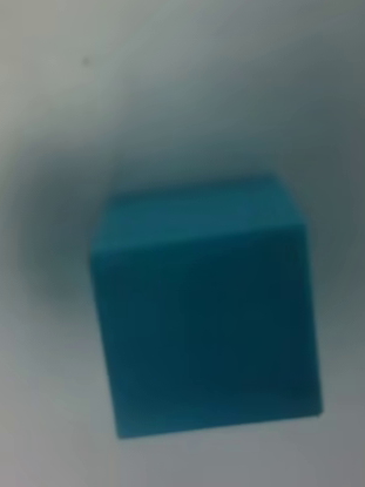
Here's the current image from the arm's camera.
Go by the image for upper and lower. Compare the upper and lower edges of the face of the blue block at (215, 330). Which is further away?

Lower

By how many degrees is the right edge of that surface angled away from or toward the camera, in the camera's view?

3° away

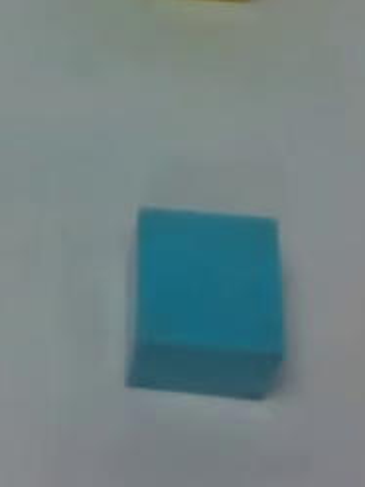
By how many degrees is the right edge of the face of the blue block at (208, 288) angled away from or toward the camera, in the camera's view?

8° away

